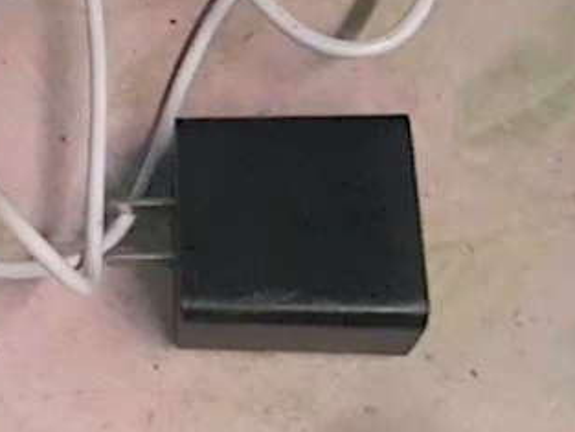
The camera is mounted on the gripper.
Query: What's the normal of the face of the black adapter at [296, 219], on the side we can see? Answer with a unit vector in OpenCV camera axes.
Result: [0.10, -0.38, -0.92]
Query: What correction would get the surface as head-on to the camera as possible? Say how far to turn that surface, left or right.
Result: turn it left by 7 degrees
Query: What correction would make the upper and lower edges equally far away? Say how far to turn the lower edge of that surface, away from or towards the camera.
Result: turn it away from the camera by 22 degrees
